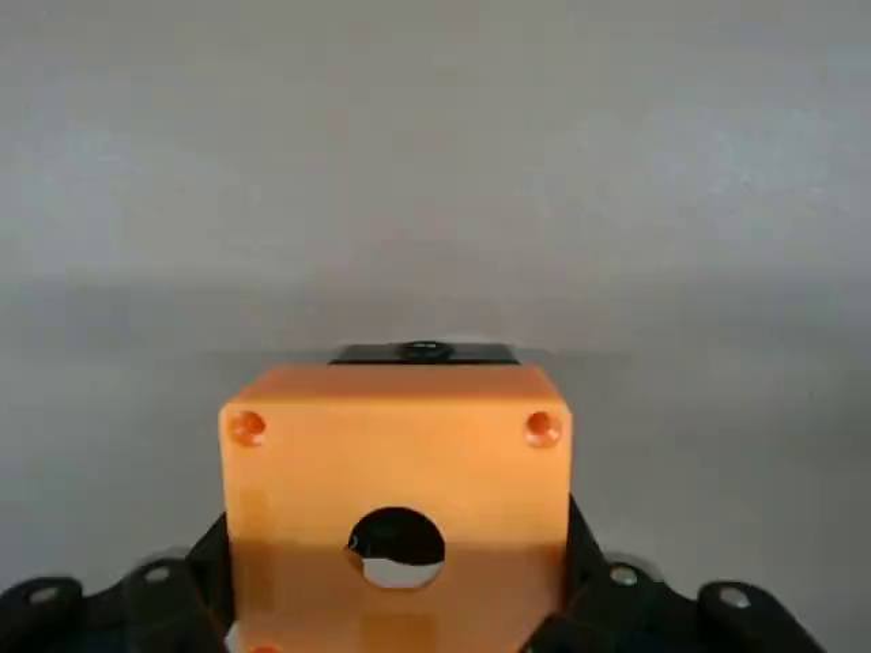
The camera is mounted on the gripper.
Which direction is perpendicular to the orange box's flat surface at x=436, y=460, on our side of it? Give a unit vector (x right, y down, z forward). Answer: (-0.01, 0.08, -1.00)
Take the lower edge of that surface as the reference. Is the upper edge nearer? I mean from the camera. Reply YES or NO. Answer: YES
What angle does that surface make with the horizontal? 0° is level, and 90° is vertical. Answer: 3 degrees.
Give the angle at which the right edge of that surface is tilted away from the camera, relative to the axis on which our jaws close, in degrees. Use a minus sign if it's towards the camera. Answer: 1
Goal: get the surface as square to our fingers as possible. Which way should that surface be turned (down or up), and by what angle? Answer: Turn it 2 degrees down.
